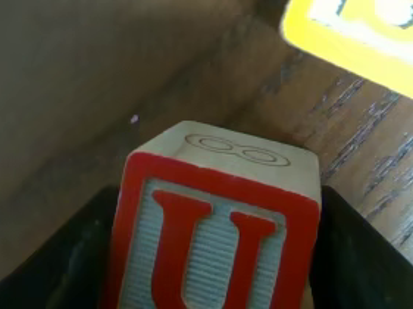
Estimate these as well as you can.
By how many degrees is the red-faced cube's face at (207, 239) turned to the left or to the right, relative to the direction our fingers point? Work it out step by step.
Normal (right, down, forward): x=-0.14, y=0.20, z=-0.97
Fingers: x=0.02, y=-0.63, z=0.78
Result: Left by 8 degrees.

